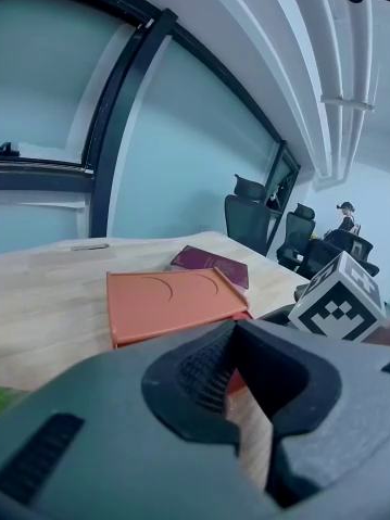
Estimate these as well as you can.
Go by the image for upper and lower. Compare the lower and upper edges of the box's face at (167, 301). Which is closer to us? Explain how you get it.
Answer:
Normal (right, down, forward): [0.25, -0.84, -0.49]
Result: The lower edge
